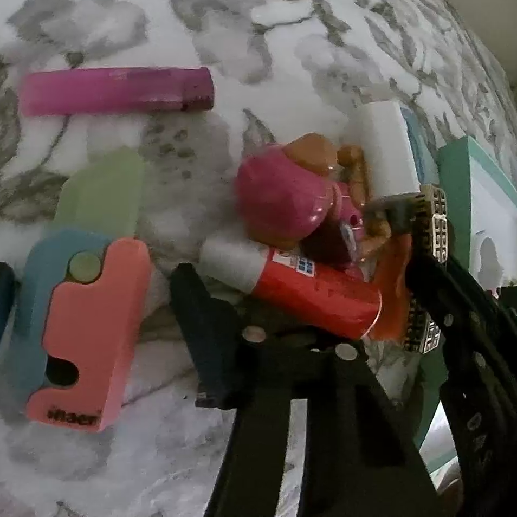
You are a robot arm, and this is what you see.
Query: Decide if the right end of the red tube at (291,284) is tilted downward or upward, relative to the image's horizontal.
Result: Downward.
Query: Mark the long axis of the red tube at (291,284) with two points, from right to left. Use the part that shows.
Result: (376,321) and (203,246)
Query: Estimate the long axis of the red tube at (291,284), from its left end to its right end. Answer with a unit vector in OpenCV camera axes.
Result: (0.92, 0.39, 0.03)
